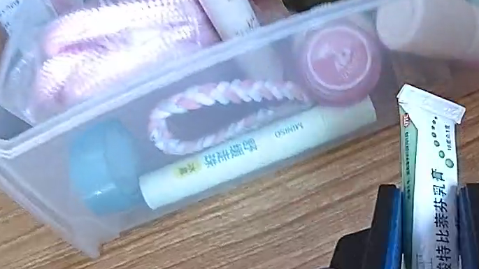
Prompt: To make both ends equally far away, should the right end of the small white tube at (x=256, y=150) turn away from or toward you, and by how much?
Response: turn it away from me by 5 deg

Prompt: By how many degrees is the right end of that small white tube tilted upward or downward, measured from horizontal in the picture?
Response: upward by 21 deg

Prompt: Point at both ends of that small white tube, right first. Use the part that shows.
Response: (x=373, y=106) and (x=141, y=195)

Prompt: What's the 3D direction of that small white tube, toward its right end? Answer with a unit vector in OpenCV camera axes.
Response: x=0.93, y=-0.35, z=-0.10

